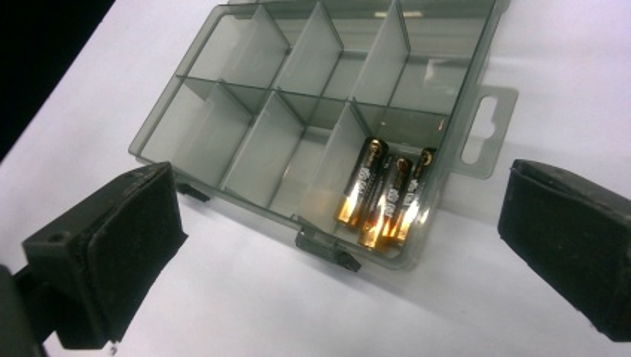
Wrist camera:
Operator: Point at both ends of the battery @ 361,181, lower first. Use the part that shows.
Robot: 344,223 and 378,139
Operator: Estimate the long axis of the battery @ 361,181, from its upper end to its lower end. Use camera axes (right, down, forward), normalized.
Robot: x=-0.39, y=0.91, z=-0.16
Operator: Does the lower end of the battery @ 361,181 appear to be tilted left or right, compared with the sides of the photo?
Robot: left
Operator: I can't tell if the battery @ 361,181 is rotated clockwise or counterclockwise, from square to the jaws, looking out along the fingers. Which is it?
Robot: clockwise
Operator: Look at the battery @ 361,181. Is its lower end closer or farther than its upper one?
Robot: closer
